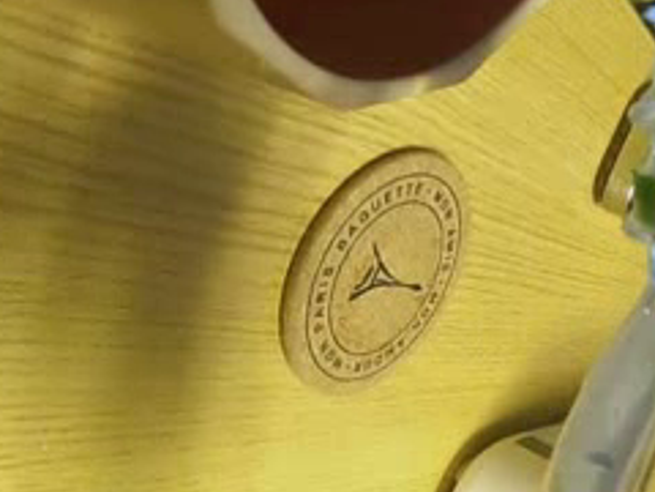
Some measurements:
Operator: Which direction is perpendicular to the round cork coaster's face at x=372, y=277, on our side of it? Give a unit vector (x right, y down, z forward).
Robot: [0.72, 0.32, -0.62]
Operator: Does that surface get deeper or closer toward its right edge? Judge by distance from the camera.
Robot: deeper
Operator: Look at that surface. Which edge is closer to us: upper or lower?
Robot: upper
